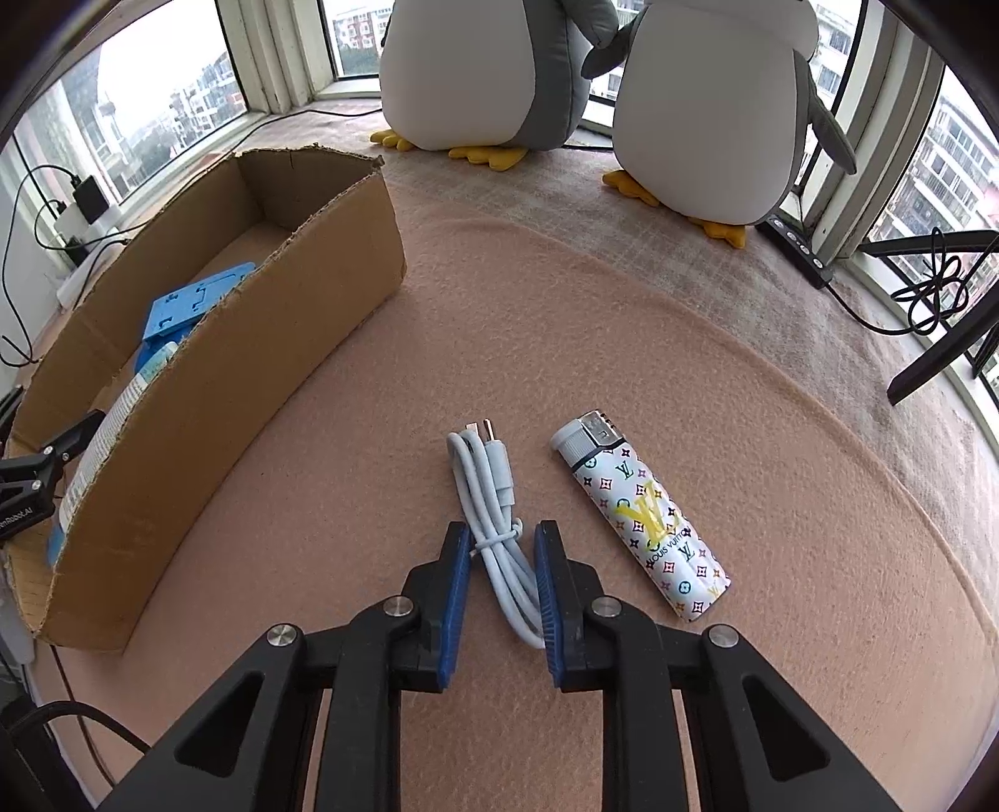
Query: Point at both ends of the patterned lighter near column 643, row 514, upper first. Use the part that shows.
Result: column 572, row 419 and column 709, row 610
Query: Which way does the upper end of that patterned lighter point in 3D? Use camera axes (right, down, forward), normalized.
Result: (-0.53, -0.74, 0.42)
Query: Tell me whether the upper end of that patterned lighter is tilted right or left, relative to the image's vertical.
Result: left
